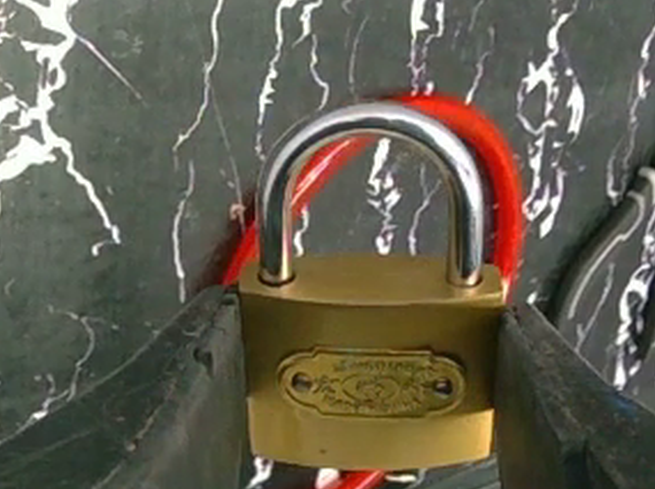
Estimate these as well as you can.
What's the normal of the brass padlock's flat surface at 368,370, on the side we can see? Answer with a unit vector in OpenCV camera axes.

[-0.07, 0.36, -0.93]

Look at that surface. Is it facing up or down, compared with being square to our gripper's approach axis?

up

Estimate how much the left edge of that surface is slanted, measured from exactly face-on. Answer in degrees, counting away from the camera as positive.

2

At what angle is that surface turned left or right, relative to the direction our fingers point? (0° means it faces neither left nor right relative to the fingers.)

1 deg left

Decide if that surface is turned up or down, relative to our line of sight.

down

